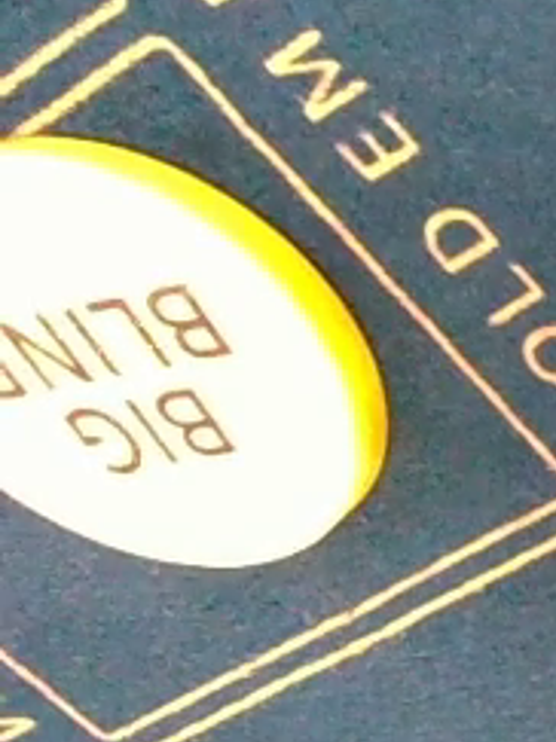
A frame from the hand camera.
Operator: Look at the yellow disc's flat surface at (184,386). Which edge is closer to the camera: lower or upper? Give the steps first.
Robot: Normal (right, down, forward): x=-0.58, y=0.45, z=-0.68
Result: The upper edge
